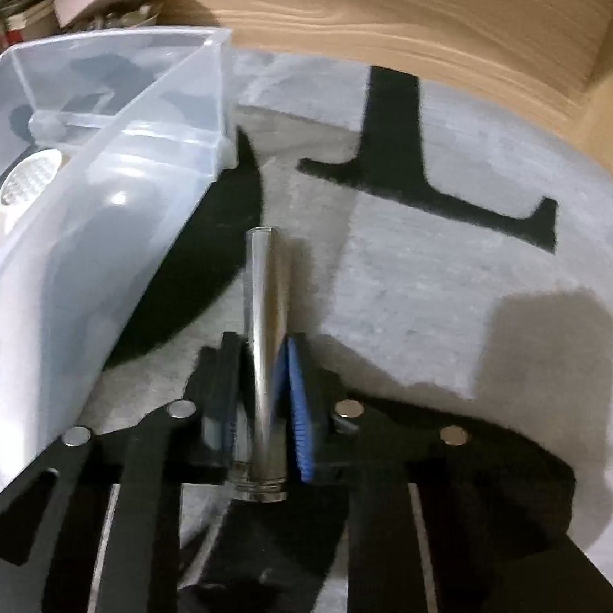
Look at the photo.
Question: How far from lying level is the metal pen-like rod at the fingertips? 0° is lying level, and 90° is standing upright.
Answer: 1 deg

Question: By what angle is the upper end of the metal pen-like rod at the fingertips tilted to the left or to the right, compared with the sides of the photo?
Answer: 0 deg

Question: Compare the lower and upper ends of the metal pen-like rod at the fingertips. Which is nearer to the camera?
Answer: lower

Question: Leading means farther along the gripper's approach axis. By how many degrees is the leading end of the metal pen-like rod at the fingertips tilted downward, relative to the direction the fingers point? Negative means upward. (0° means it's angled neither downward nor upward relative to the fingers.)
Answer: -45

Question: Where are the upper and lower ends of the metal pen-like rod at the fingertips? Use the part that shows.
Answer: [266, 227] and [266, 501]

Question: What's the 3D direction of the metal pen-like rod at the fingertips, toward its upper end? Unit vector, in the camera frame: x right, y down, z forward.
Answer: [-0.06, -0.92, 0.39]

